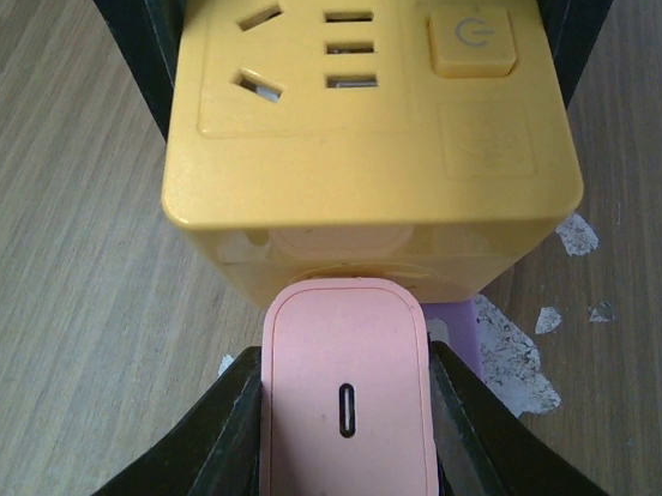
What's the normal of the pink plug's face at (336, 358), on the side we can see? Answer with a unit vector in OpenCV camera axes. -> x=-0.02, y=-0.30, z=-0.96
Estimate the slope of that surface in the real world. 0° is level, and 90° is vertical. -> 2 deg
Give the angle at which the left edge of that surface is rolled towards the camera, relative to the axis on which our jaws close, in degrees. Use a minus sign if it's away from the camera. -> 1
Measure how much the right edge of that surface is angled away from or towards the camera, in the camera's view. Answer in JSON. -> {"direction": "towards", "degrees": 1}
